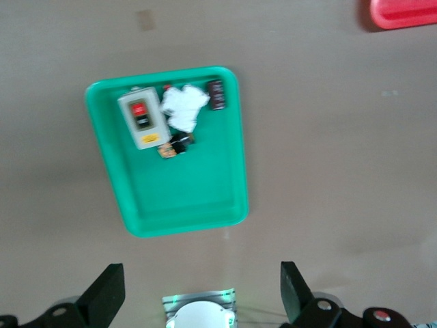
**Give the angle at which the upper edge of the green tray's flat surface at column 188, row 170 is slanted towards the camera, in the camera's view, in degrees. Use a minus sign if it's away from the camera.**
26

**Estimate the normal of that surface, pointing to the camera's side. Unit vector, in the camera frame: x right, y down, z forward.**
x=0.07, y=0.41, z=-0.91

